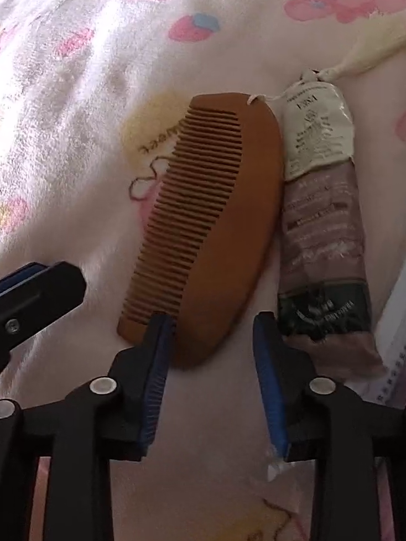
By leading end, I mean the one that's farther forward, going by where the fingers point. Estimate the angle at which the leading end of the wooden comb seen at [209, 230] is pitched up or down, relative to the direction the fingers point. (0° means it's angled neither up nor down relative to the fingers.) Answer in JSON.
{"direction": "up", "degrees": 58}
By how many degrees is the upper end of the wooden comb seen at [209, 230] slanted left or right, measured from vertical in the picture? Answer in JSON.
{"direction": "right", "degrees": 14}
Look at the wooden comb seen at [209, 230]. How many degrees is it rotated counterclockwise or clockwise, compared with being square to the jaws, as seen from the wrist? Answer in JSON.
{"direction": "clockwise", "degrees": 16}
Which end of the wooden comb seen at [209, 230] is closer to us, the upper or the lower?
lower
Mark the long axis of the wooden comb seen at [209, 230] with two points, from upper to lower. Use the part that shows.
[244, 94] and [175, 365]
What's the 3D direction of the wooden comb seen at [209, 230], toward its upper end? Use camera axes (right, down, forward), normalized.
[0.24, -0.95, 0.18]
